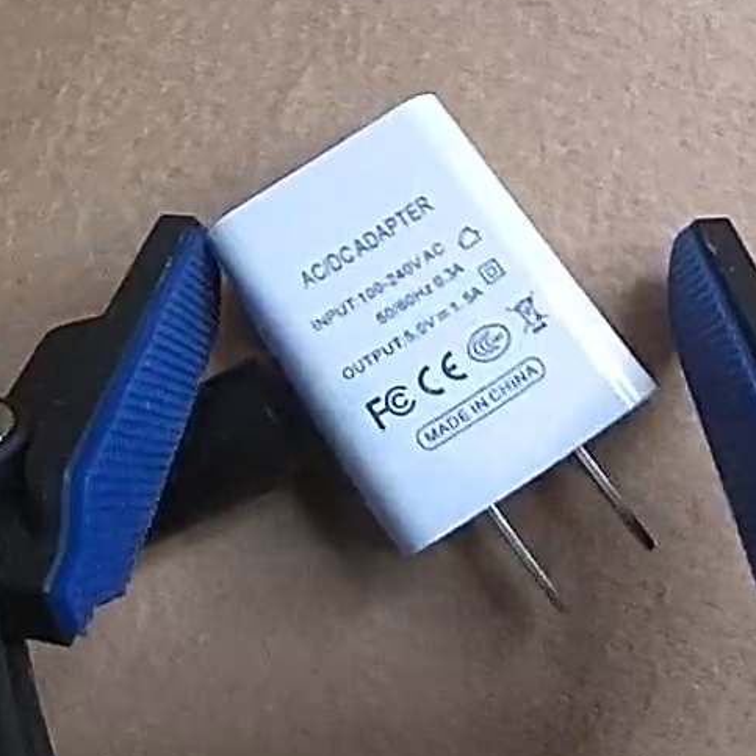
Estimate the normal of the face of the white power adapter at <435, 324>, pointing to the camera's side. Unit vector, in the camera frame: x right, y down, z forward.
x=-0.10, y=-0.13, z=-0.99
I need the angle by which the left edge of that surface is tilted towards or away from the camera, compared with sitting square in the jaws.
3 degrees away.
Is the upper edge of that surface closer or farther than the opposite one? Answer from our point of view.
Farther.
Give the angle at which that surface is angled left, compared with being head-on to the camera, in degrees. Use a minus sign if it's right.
3
